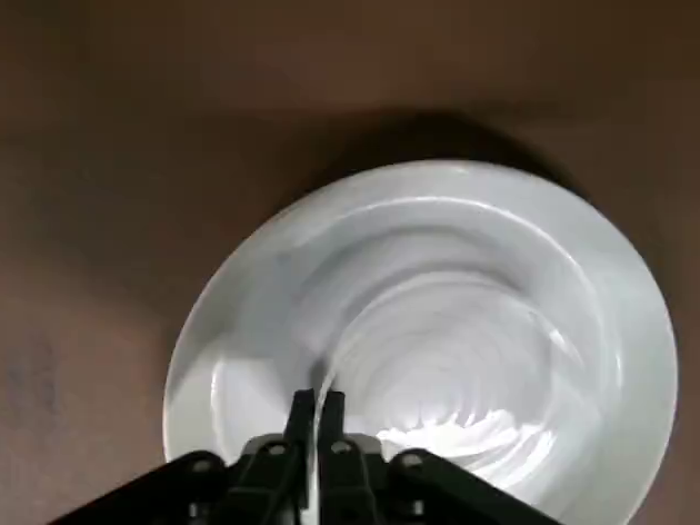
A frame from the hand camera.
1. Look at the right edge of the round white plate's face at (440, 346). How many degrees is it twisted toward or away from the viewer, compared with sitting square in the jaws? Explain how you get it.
Normal (right, down, forward): [0.10, 0.21, -0.97]
Line between the fingertips: [1.00, -0.01, 0.00]
Result: Away from the viewer by 5 degrees
